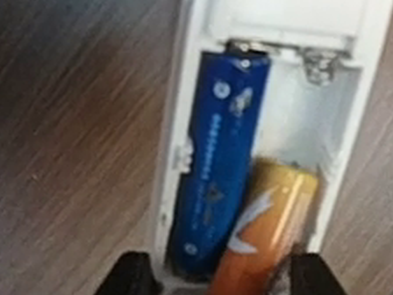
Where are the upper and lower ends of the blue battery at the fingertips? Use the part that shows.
(239, 47) and (193, 279)
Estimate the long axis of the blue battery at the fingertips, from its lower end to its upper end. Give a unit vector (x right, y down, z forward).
x=0.15, y=-0.86, z=-0.49
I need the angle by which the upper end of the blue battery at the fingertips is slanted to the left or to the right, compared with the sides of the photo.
11 degrees to the right
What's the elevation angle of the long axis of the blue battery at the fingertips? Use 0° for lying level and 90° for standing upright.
19 degrees
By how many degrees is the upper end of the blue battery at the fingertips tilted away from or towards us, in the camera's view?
32 degrees towards us
